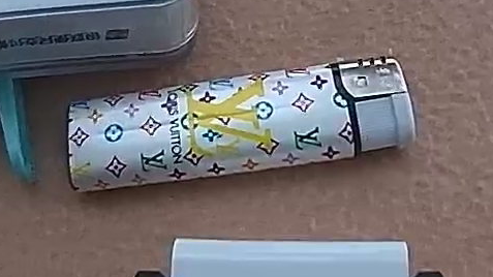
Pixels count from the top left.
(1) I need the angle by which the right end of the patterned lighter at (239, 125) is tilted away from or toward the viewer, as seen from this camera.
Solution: 4° toward
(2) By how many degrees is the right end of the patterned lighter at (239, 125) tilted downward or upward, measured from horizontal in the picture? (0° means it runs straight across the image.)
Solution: 9° up
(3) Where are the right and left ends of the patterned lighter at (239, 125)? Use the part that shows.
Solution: (411, 99) and (66, 152)
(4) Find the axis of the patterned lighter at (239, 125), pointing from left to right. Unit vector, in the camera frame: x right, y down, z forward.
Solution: x=0.99, y=-0.15, z=-0.06
